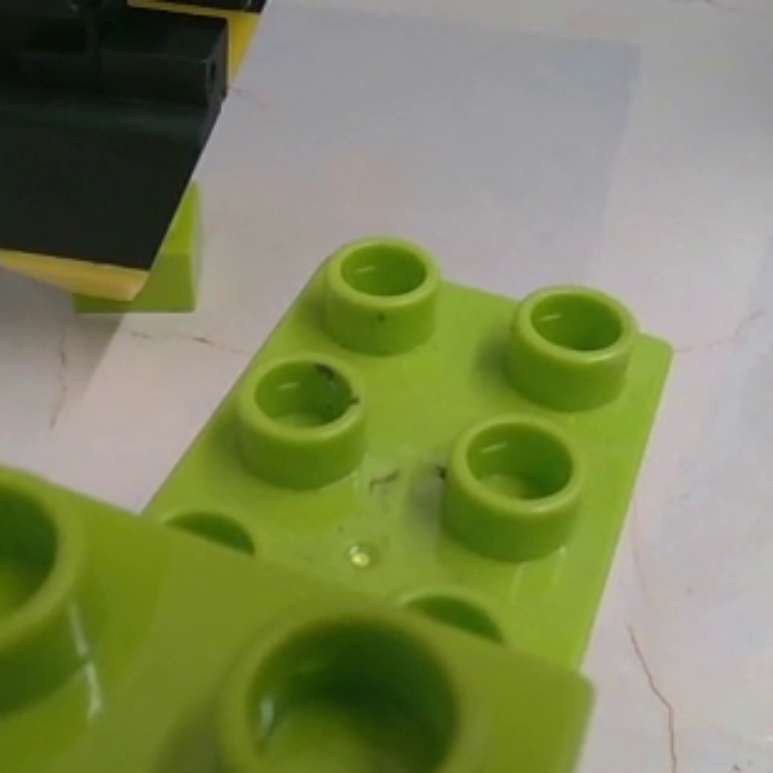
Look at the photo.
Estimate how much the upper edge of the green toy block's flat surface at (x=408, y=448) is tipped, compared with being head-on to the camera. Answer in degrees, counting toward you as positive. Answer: -42
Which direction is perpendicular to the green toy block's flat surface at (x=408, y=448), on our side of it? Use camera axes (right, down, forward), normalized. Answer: [0.08, -0.71, -0.70]
